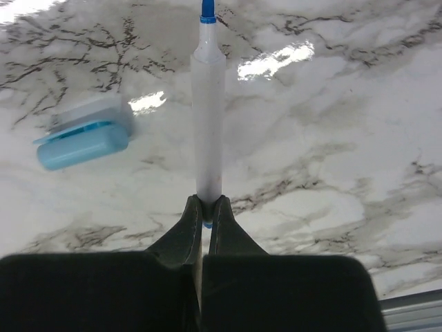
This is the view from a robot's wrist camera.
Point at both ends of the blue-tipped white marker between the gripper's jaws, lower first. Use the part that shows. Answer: (209,209) and (206,0)
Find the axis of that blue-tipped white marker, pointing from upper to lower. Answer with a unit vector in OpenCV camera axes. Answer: x=-0.01, y=0.79, z=0.62
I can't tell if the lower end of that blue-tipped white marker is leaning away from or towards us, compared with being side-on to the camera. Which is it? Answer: Away from us.
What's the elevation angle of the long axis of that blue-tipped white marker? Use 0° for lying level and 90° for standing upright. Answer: 0 degrees.
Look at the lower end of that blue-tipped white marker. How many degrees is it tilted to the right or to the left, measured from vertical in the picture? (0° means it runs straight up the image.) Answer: 1 degree to the right.
